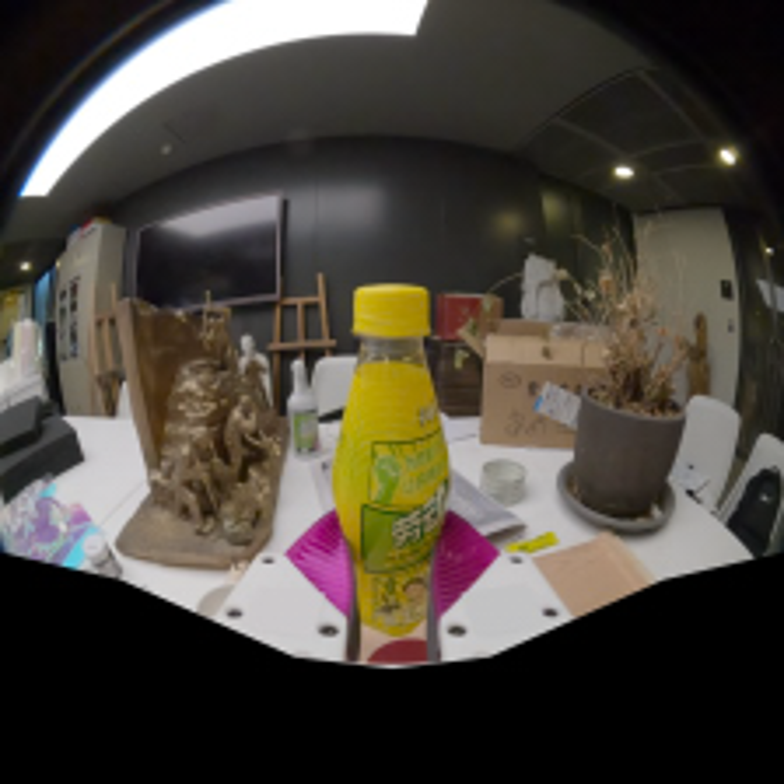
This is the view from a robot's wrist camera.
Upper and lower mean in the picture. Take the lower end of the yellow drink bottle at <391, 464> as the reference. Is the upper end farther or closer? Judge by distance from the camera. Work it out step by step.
Ends: upper <392, 288>; lower <391, 635>
Axis, lower to upper (right, down, forward): x=0.00, y=-0.99, z=-0.16
Result: Closer
